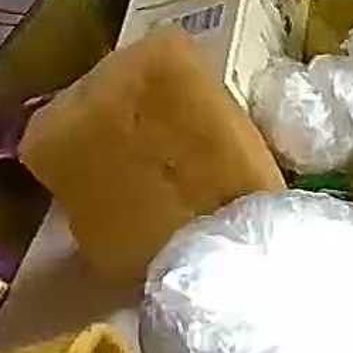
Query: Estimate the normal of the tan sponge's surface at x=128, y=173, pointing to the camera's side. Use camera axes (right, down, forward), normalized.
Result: [-0.09, 0.56, -0.82]
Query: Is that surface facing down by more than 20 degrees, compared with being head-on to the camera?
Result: Yes
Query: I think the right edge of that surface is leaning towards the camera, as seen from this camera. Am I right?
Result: Yes
